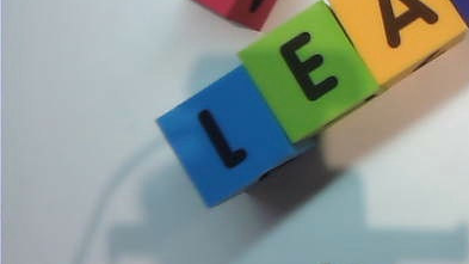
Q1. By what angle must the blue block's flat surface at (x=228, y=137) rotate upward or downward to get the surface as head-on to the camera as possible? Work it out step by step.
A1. Normal (right, down, forward): x=-0.36, y=0.09, z=-0.93
Result: turn it up by 6°

